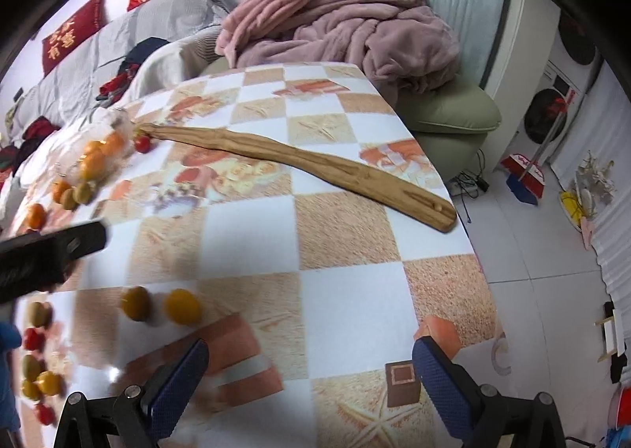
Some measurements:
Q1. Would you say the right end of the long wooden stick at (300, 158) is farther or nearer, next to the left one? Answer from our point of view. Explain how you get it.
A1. Ends: right (455, 221); left (136, 128)
Axis, left to right (right, down, forward): [0.89, 0.37, -0.27]
Result: nearer

